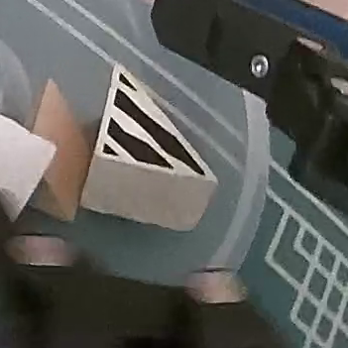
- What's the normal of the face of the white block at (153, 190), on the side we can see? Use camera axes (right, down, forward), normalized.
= (-0.08, 0.78, -0.62)
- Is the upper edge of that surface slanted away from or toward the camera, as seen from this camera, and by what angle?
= 53 degrees toward
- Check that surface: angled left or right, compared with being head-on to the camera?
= Left
